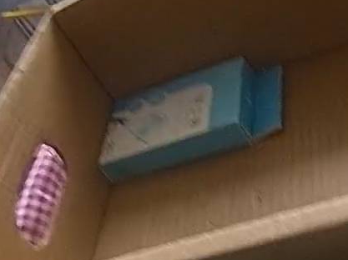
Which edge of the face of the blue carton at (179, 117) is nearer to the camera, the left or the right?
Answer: Right
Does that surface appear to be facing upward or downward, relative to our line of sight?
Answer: Up
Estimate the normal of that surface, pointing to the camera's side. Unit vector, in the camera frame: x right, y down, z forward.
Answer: (-0.47, -0.66, -0.58)
